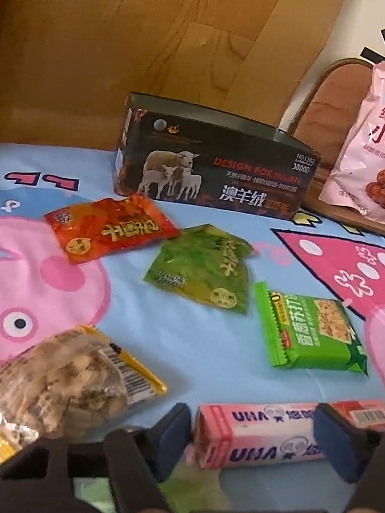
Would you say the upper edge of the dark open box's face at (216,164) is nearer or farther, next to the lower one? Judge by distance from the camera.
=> Nearer.
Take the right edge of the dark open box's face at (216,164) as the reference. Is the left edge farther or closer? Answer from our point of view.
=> Closer.
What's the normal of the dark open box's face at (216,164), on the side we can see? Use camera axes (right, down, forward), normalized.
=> x=0.25, y=0.54, z=-0.81
